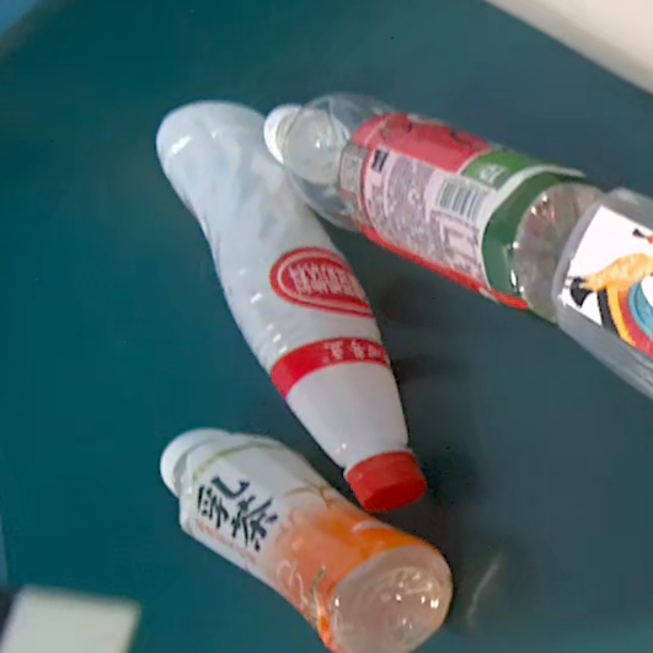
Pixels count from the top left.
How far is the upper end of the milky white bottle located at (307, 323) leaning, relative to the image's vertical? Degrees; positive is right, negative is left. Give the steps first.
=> Ends: upper (193, 103); lower (402, 506)
Result: -28
